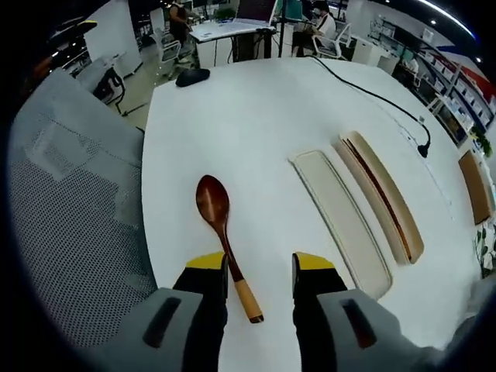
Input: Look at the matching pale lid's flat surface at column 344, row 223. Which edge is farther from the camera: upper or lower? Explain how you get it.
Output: Normal (right, down, forward): [-0.05, -0.47, -0.88]
Result: Upper.
